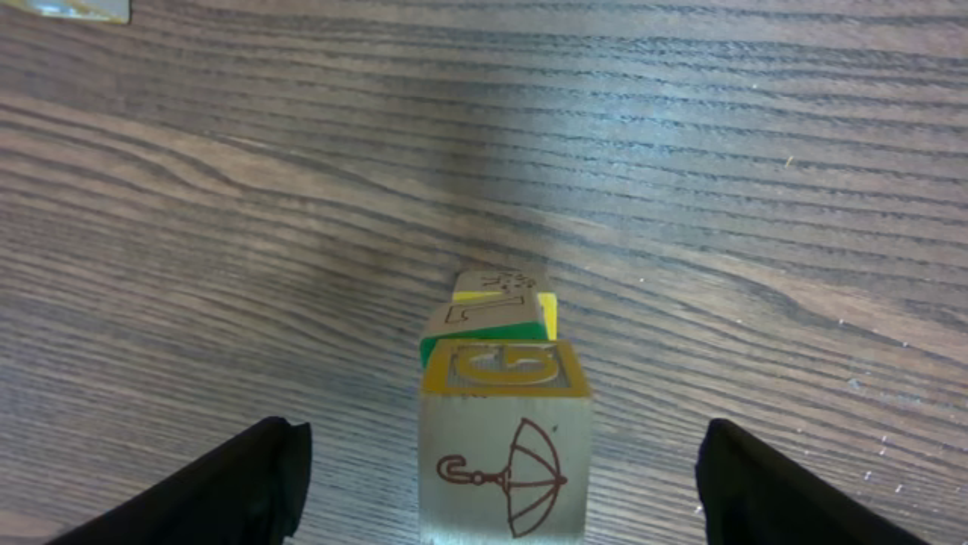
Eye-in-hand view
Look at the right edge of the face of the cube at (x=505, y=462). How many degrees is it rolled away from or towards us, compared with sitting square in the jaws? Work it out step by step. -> Normal (right, down, forward): (-0.02, 0.08, -1.00)
Line between the fingertips: (1.00, 0.01, 0.00)
Result: 1 deg towards us
